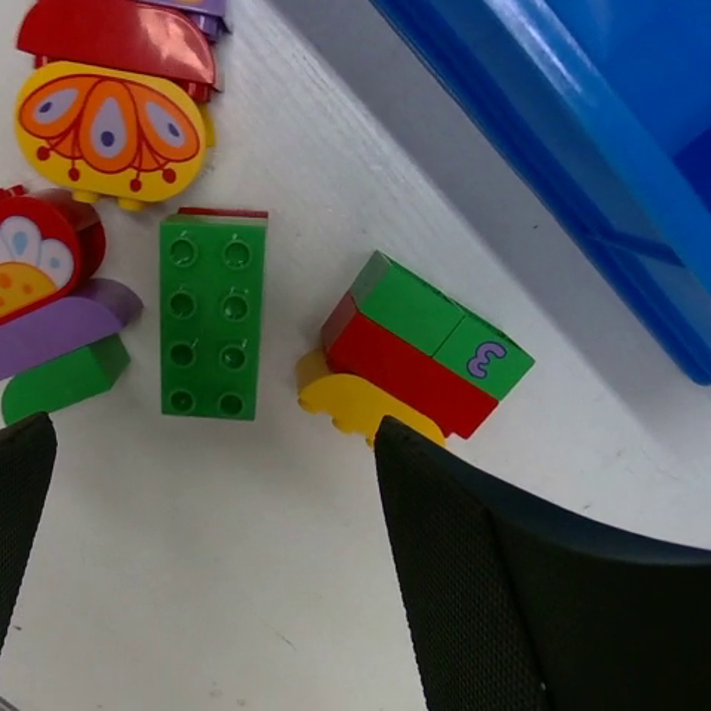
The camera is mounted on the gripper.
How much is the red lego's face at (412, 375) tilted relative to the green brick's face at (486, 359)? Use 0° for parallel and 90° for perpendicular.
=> 3°
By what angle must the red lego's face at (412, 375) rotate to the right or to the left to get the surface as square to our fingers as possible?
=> Turn it 5° to the right
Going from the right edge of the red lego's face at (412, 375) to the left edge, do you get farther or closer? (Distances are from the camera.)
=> Closer
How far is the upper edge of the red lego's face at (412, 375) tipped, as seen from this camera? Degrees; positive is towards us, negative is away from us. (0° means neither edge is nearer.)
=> 23
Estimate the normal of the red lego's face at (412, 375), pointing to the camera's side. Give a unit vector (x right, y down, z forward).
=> (0.10, 0.35, -0.93)
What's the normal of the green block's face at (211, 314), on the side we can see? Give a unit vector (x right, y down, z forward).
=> (0.14, 0.33, -0.93)
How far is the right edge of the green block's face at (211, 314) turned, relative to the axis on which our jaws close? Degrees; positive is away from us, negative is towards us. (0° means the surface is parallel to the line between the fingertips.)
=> -2
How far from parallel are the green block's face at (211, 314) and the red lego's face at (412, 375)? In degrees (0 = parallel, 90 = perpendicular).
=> 3°
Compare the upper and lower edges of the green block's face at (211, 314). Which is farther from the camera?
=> The lower edge
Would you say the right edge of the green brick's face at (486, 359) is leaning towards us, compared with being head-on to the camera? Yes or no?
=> No
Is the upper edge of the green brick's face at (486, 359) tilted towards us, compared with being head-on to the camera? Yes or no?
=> Yes
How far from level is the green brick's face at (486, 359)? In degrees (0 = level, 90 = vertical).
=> 2°
